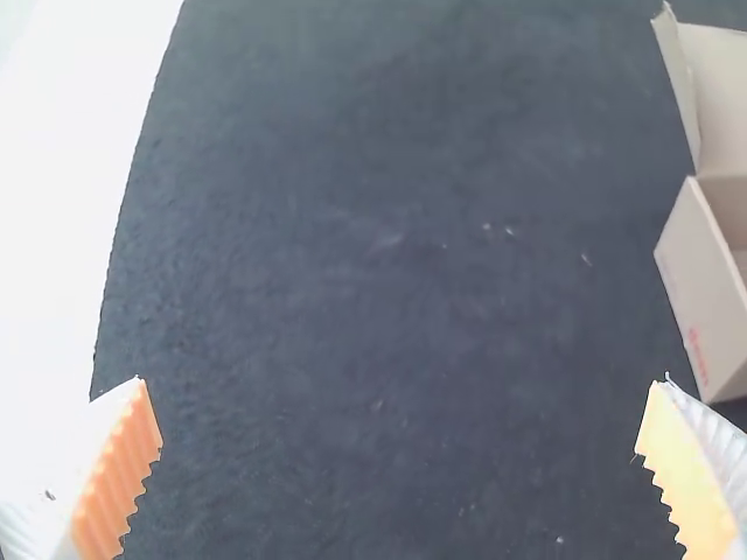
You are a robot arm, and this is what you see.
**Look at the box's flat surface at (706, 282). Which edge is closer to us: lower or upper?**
upper

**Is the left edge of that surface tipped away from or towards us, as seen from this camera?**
away

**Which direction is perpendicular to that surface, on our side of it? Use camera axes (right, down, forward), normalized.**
x=-1.00, y=0.10, z=0.00

